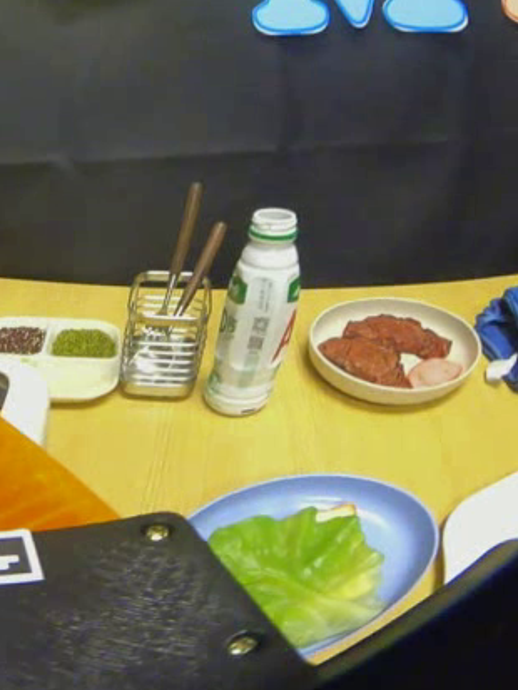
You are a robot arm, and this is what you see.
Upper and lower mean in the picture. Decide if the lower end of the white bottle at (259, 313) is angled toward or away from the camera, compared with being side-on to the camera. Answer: Away.
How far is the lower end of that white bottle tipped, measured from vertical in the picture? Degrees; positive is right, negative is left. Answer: -13
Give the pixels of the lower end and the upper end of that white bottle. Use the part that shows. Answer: (230, 416) and (276, 207)
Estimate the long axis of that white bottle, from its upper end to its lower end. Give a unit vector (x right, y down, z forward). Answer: x=-0.16, y=0.89, z=0.42
